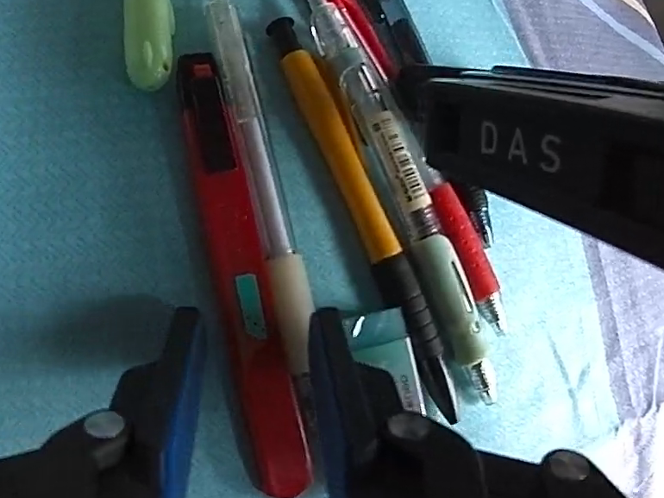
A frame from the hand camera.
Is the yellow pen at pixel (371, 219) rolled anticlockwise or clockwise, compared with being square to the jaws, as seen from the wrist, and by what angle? anticlockwise by 26°
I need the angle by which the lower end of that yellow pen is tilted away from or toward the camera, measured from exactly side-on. toward the camera by 8°
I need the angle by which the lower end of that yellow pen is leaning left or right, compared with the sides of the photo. right by 25°
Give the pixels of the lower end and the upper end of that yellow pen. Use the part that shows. (457, 421) and (274, 20)
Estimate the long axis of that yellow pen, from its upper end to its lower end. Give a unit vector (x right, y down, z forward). [0.40, 0.91, -0.09]
